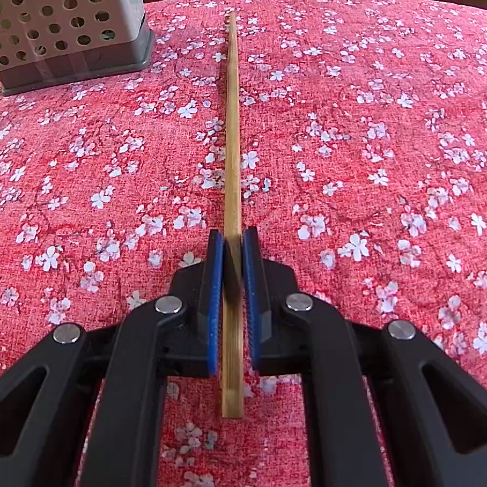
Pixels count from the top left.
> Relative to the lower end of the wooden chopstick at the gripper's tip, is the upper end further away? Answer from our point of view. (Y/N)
Y
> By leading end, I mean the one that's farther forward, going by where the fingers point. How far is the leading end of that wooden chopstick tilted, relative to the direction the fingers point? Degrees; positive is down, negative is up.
-36
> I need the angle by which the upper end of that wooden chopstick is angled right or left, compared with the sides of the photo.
0°.
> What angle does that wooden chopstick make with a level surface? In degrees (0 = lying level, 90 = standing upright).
1°.
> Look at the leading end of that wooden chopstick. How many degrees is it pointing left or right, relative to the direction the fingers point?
0°.
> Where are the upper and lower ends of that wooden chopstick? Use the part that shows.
x=232, y=11 and x=233, y=417
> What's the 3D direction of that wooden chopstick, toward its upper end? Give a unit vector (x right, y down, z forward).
[-0.02, -0.91, 0.42]
